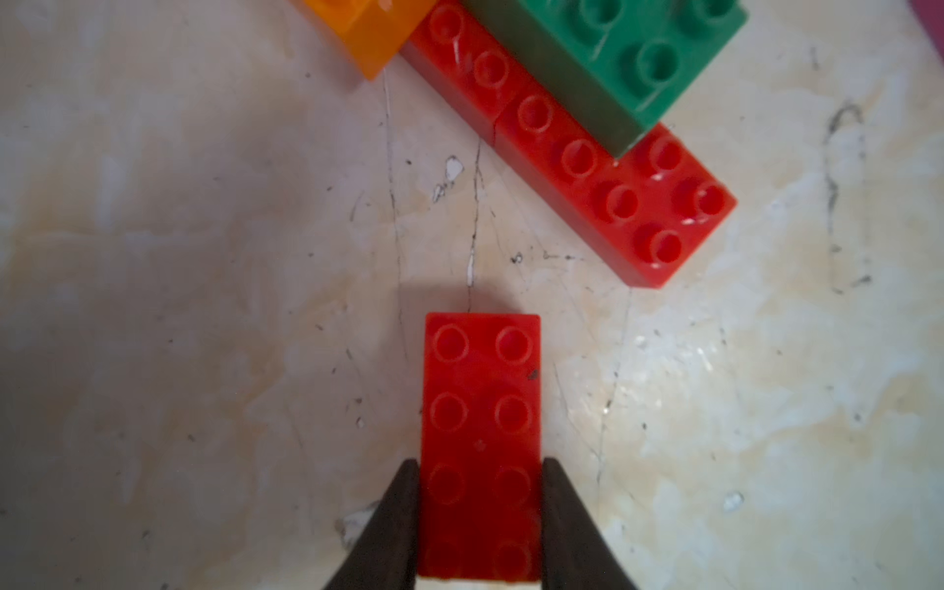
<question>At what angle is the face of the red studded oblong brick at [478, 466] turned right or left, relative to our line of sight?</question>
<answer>left by 1 deg</answer>
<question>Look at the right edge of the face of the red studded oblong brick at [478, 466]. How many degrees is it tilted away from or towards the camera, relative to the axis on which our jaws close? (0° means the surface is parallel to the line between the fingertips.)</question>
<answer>towards the camera by 1 deg</answer>
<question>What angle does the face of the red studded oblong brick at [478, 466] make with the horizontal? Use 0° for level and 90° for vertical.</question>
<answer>12 deg</answer>
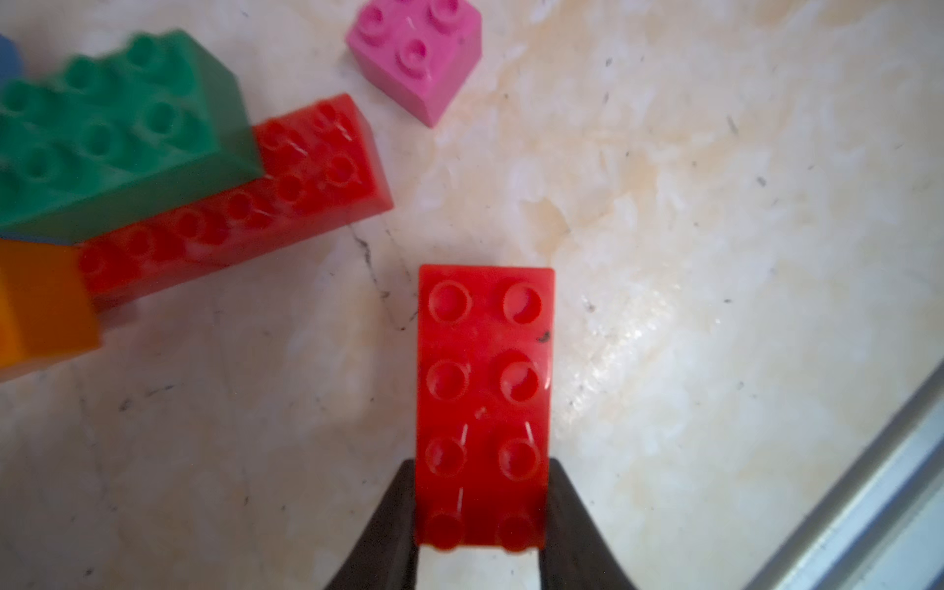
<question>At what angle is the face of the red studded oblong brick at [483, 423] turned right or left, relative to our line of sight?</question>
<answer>right by 2 deg</answer>
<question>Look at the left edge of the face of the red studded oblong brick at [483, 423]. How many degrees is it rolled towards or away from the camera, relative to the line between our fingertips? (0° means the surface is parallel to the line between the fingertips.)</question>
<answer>towards the camera by 1 deg</answer>
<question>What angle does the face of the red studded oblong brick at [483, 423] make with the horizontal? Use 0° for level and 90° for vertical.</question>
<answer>2 deg</answer>
